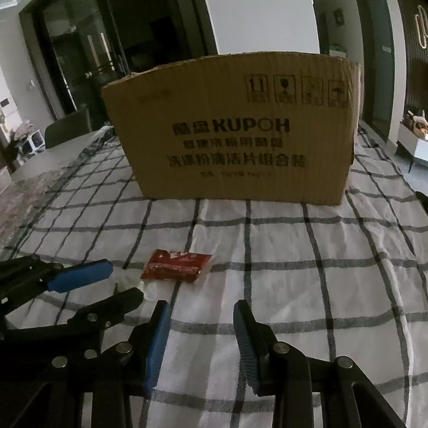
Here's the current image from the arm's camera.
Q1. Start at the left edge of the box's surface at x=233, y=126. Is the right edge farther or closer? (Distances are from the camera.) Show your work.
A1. Normal (right, down, forward): (-0.22, 0.69, -0.69)
Result: Closer.

